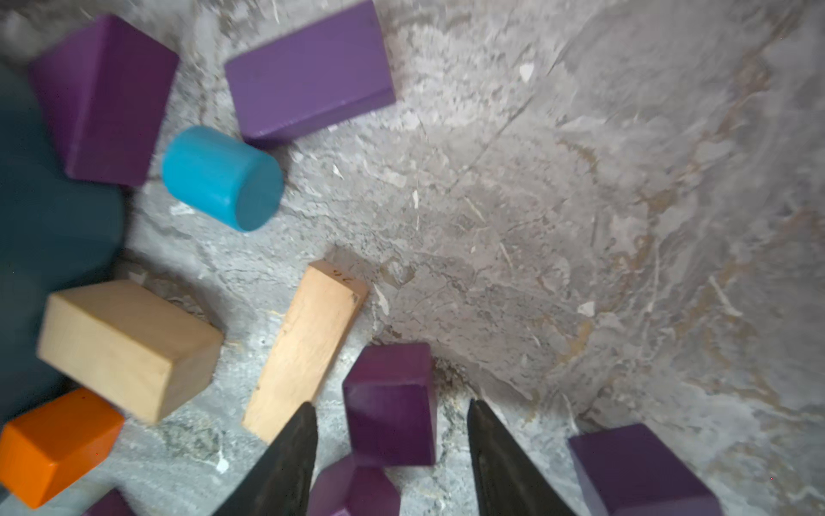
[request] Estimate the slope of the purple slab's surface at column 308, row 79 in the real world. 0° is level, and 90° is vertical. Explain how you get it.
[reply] Normal (right, down, forward): [-0.10, 0.13, -0.99]
Up: [-0.10, 0.12, -0.99]
Result: 1 degree.
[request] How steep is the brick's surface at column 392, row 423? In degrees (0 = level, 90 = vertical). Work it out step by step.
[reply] Normal (right, down, forward): [-0.10, 0.11, -0.99]
Up: [-0.10, 0.12, -0.99]
Result: 1 degree.
